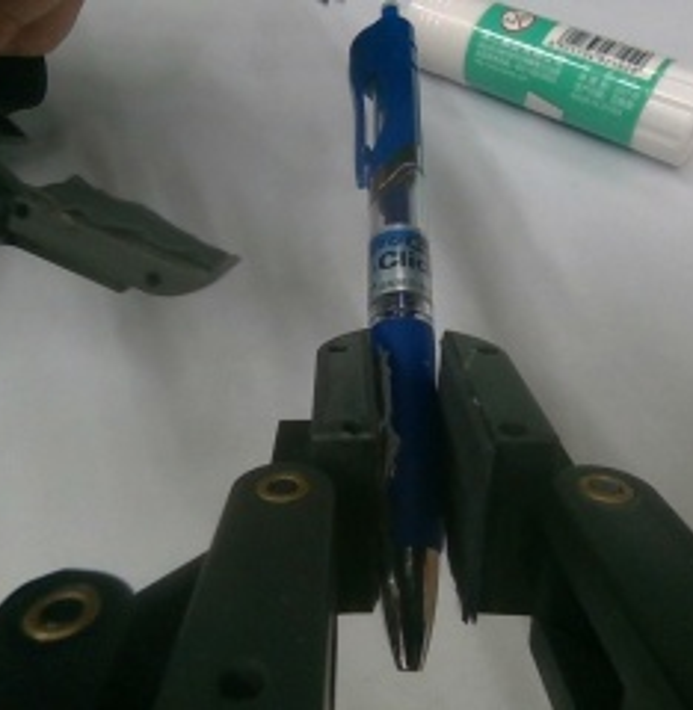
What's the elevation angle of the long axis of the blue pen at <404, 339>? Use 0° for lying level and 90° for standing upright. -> 1 deg.
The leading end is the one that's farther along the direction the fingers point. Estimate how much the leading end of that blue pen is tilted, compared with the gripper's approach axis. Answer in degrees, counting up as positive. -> 45
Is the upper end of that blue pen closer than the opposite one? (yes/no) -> No.
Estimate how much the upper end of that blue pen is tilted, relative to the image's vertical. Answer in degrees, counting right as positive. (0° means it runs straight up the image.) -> -4
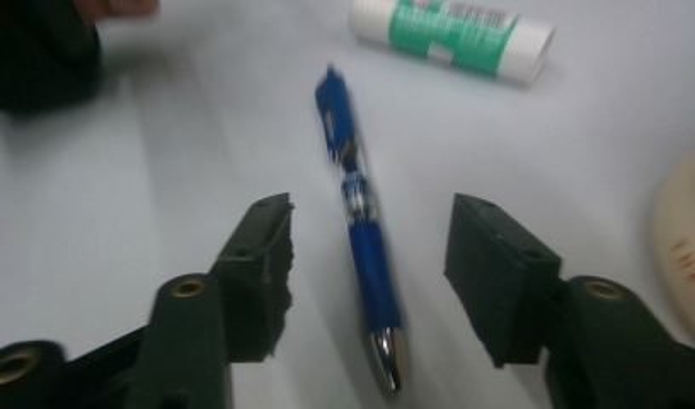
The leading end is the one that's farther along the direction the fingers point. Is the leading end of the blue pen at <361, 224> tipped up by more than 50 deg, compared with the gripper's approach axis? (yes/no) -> No.
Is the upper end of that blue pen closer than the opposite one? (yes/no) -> No.
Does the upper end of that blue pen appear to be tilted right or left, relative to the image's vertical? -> Left.
